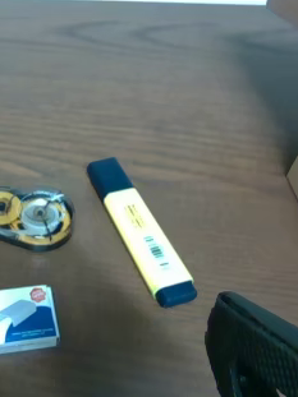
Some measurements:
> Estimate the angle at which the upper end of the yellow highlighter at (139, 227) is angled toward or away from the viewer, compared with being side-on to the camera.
32 degrees away.
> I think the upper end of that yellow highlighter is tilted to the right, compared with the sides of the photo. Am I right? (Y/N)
N
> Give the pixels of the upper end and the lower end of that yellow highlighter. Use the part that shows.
(100, 157) and (181, 304)
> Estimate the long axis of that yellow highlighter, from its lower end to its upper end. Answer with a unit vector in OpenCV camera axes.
[-0.42, -0.72, 0.55]
